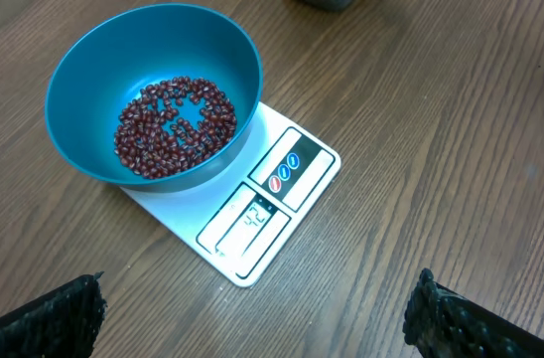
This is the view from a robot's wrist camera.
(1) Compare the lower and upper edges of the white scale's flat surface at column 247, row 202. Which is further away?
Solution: the upper edge
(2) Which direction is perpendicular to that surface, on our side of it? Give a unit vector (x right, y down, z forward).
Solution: x=0.05, y=-0.34, z=-0.94
